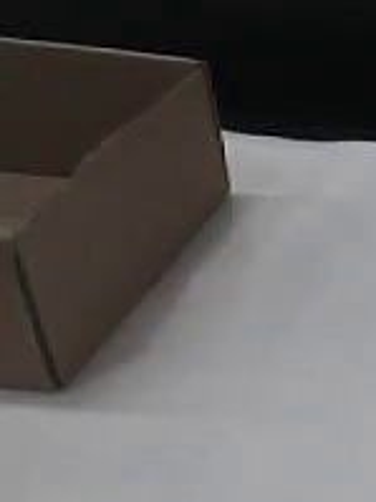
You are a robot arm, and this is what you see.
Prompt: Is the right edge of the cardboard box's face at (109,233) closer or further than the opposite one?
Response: Further

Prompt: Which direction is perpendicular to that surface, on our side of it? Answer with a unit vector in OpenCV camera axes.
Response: [0.88, -0.06, -0.47]

